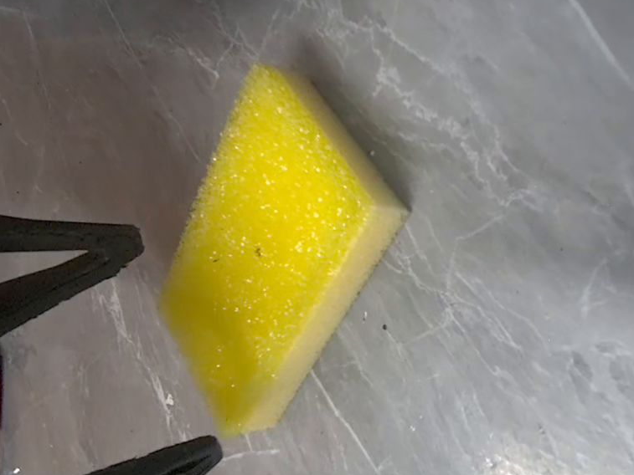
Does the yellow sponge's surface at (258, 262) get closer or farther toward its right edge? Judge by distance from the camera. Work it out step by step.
Normal (right, down, forward): [-0.76, 0.04, -0.65]
Result: Closer

